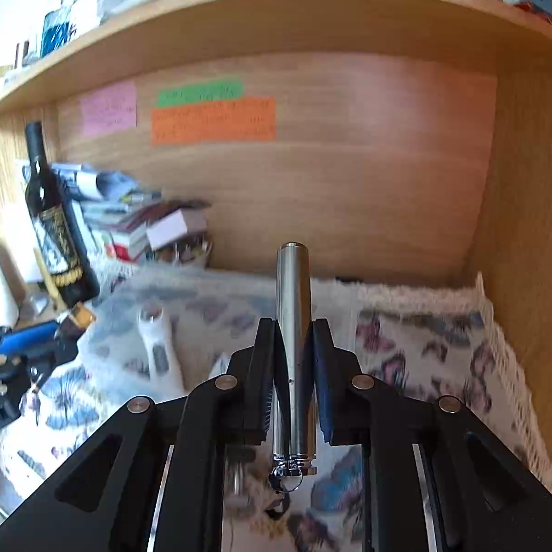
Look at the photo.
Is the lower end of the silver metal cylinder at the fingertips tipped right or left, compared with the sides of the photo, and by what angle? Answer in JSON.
{"direction": "right", "degrees": 1}

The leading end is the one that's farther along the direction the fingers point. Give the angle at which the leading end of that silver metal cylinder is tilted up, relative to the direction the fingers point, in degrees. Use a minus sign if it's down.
44

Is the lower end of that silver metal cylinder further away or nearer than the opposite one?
Nearer

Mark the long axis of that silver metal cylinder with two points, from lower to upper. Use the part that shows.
(298,476) and (293,243)

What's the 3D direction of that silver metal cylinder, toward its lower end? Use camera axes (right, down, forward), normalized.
[-0.01, 0.88, -0.47]

